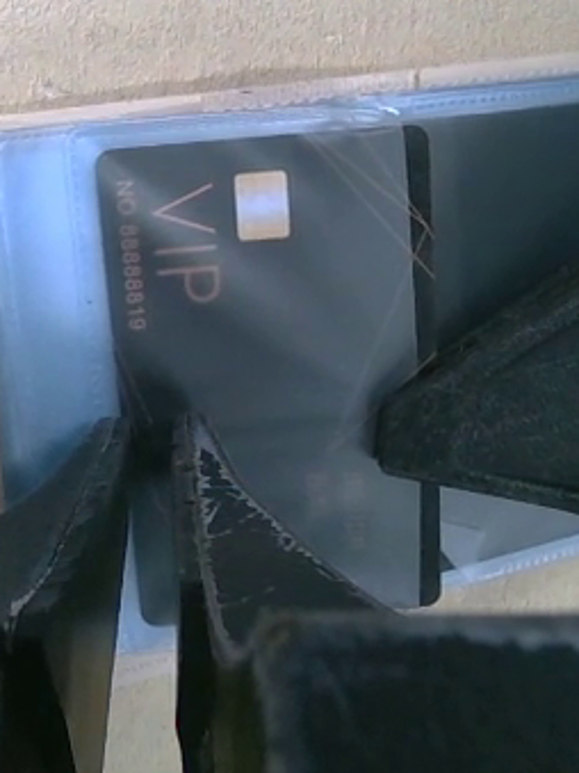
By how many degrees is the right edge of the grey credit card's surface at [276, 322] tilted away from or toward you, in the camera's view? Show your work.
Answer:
Normal (right, down, forward): (0.33, 0.25, -0.91)
Result: away by 19°
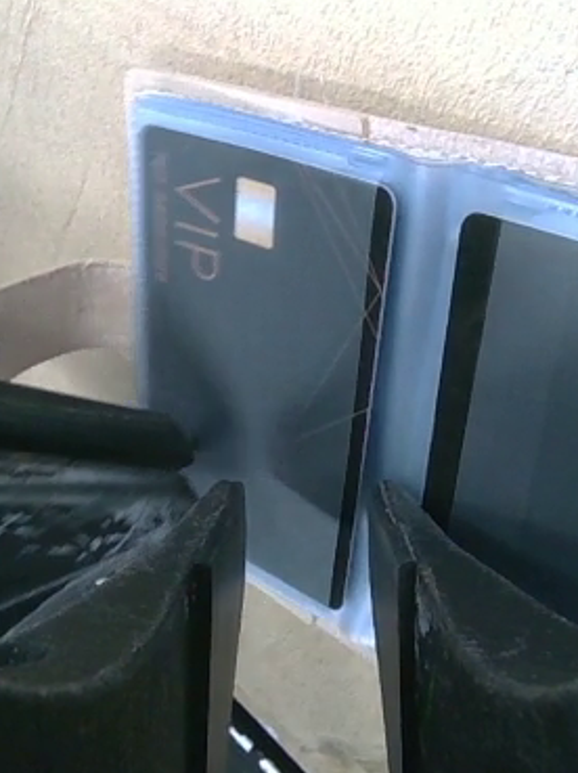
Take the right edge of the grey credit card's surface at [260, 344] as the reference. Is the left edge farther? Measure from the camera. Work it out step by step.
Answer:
Normal (right, down, forward): (-0.63, 0.33, -0.70)
Result: yes
